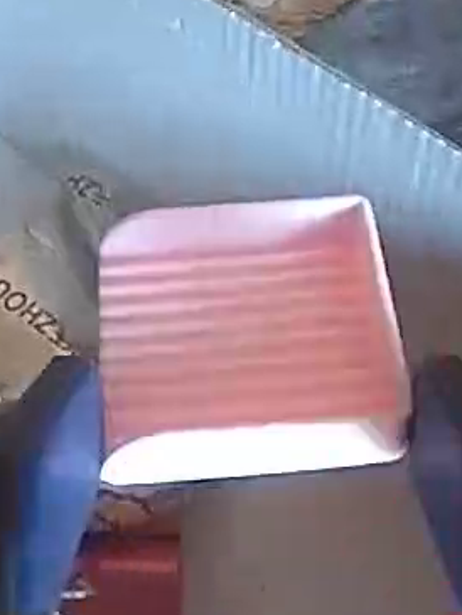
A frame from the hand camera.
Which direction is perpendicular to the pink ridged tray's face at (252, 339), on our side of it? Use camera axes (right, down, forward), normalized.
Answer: (-0.08, -0.61, -0.79)
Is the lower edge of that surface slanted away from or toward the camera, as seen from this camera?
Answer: Toward
